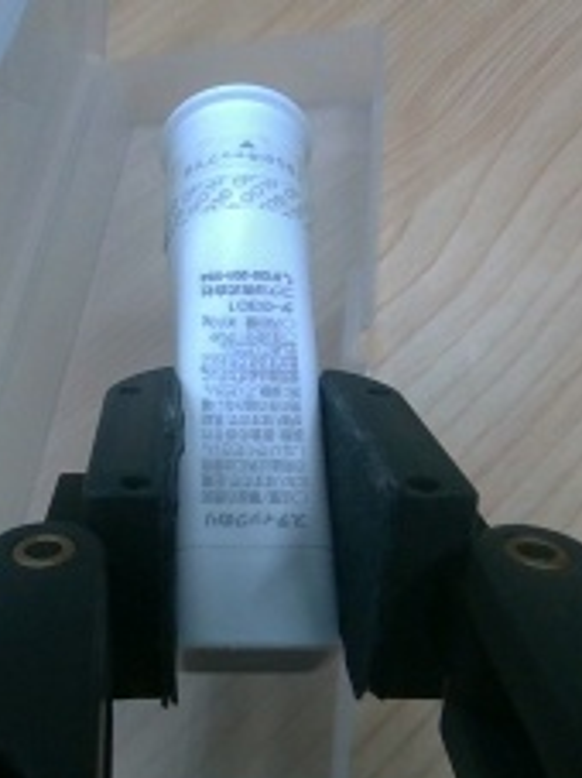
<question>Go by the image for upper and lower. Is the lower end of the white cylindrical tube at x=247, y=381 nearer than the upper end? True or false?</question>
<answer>true</answer>
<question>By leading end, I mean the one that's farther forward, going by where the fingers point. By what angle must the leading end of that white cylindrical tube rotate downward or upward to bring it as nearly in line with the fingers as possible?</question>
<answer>turn it 51° down</answer>
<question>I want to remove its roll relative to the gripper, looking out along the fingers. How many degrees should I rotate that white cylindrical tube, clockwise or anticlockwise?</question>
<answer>turn it 1° clockwise</answer>
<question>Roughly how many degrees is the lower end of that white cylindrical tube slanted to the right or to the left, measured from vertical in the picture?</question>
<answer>3° right</answer>
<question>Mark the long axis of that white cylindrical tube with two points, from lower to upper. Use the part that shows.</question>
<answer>x=261, y=670 and x=231, y=84</answer>
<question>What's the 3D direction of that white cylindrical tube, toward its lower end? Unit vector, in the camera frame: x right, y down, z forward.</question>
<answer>[0.07, 0.92, -0.38]</answer>
